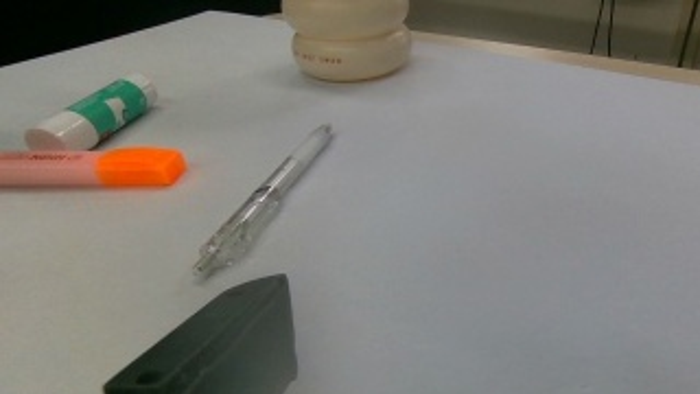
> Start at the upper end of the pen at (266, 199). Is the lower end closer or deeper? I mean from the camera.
closer
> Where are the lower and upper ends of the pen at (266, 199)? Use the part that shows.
(200, 278) and (328, 125)
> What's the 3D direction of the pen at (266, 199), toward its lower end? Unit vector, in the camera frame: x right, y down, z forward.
(-0.34, 0.55, -0.76)
